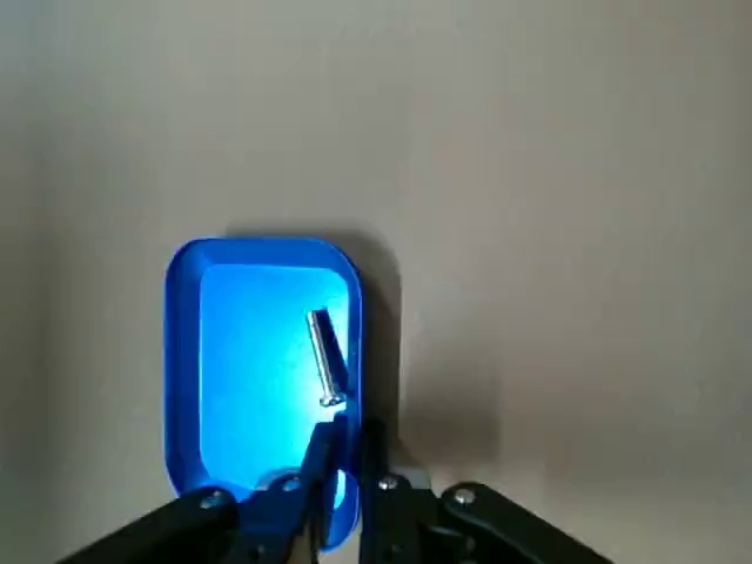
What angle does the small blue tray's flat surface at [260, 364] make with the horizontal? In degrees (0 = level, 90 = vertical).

6 degrees

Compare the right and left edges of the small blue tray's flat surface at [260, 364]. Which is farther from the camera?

left

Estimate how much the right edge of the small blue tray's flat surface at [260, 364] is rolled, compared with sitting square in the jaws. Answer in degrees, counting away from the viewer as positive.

-19

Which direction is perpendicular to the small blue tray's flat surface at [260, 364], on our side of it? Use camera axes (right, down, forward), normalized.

(-0.33, 0.03, -0.94)

